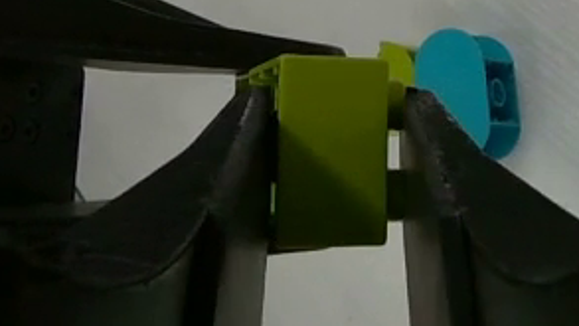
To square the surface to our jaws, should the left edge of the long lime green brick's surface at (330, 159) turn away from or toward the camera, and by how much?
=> turn it away from the camera by 11°
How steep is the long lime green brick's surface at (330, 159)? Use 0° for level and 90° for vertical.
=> 49°
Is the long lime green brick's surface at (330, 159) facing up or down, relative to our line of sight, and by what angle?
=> up by 1°
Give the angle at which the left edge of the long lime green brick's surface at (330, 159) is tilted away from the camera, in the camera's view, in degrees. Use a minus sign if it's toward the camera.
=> -9
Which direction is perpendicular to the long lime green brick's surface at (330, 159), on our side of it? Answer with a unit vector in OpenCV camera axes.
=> (0.11, -0.01, -0.99)
